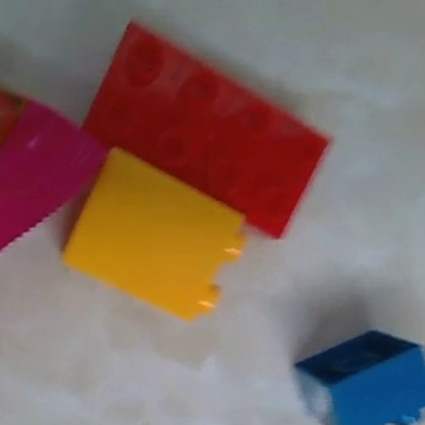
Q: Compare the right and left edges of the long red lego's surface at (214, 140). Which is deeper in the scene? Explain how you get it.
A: Normal (right, down, forward): (0.28, 0.02, -0.96)
Result: Right.
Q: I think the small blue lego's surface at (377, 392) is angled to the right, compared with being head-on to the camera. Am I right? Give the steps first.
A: Normal (right, down, forward): (0.21, 0.02, -0.98)
Result: Yes.
